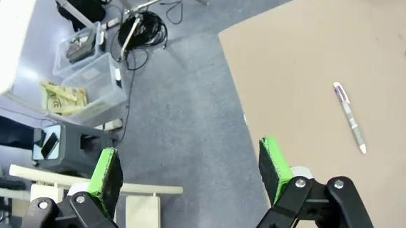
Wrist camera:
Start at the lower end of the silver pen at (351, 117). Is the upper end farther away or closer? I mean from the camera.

farther away

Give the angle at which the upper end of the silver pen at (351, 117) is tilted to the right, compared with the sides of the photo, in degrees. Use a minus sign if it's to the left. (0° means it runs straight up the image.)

-22

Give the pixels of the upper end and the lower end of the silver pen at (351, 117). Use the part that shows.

(335, 82) and (364, 153)

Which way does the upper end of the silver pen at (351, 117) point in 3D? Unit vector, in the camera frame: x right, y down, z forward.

x=-0.20, y=-0.90, z=0.39

